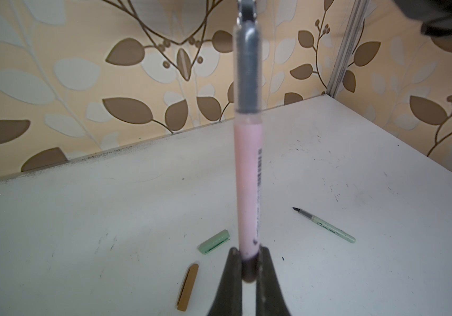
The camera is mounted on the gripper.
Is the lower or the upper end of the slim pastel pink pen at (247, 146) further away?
the lower end
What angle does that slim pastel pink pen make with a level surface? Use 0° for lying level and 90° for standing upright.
69 degrees
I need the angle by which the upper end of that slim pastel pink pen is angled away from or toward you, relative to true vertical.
21 degrees away from me
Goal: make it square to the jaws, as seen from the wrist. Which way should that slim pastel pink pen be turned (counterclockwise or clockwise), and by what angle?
turn it 1 degree clockwise
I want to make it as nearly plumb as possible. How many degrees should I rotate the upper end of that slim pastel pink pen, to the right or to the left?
turn it 2 degrees to the right
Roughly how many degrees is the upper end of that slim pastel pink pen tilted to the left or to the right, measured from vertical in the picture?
1 degree to the left
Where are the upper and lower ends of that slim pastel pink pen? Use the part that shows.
(245, 0) and (250, 282)
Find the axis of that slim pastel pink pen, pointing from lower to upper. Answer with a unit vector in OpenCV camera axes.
[-0.07, -0.92, -0.39]
